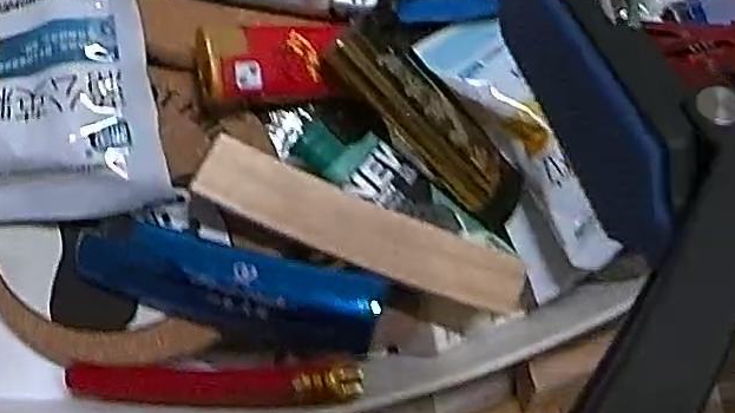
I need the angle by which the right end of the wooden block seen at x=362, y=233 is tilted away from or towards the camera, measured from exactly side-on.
16° away from the camera
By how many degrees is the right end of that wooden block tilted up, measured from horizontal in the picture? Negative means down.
-23
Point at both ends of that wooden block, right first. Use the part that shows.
x=525, y=294 and x=203, y=158
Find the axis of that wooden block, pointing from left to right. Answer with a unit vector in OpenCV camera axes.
[0.87, 0.43, 0.24]
